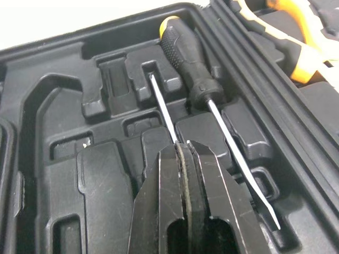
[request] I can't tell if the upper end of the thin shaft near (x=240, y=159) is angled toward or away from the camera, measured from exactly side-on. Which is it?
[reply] away
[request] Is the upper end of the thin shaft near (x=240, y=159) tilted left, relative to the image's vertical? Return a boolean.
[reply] true
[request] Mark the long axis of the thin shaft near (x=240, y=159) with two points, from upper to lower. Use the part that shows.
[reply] (x=208, y=100) and (x=278, y=229)
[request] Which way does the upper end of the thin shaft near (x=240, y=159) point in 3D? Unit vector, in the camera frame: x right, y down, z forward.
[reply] [-0.33, -0.82, 0.48]
